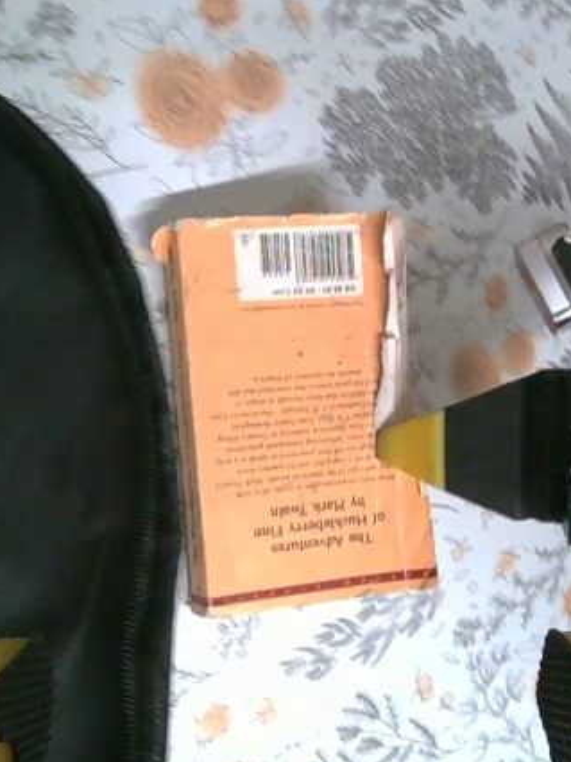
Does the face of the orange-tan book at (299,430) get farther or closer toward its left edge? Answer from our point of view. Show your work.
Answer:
Normal (right, down, forward): (0.23, -0.05, -0.97)
Result: closer
